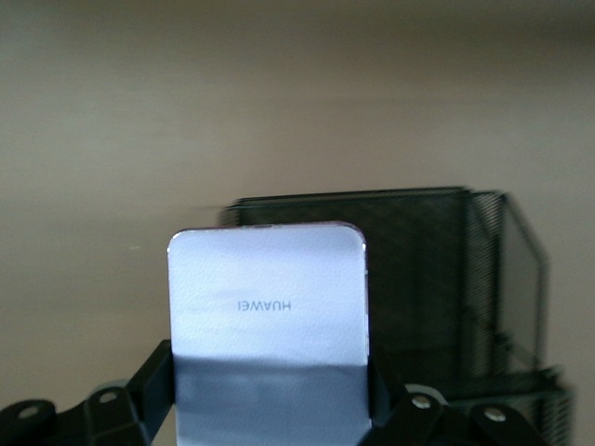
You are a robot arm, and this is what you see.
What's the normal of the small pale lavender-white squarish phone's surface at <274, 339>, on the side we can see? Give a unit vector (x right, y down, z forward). x=-0.09, y=-0.05, z=-1.00
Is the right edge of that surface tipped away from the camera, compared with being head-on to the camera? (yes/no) no
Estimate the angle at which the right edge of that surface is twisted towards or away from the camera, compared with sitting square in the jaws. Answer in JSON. {"direction": "towards", "degrees": 5}
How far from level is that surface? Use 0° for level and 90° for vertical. 13°
